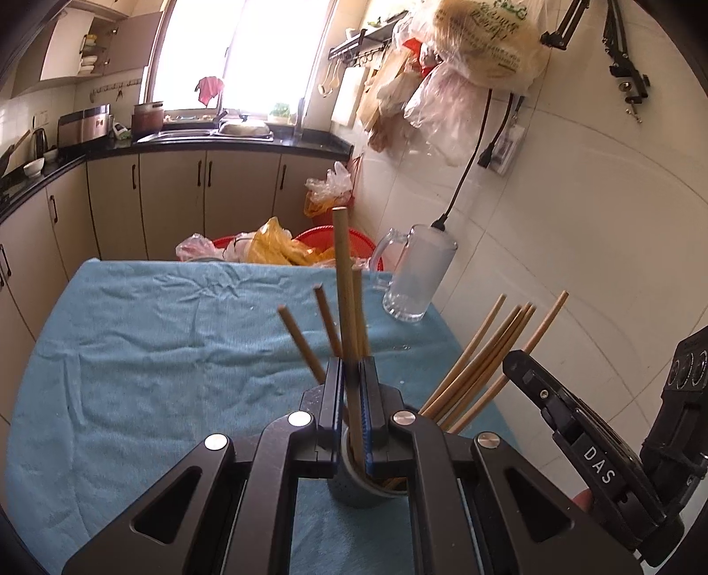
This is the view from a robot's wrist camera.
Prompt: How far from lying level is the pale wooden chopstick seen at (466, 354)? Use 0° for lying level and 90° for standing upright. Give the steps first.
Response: Ends: lower (422, 412); upper (505, 294)
Axis, upper to lower (right, down, forward): x=-0.56, y=0.83, z=0.04
Up: x=0.26, y=-0.78, z=-0.57
Result: 54°

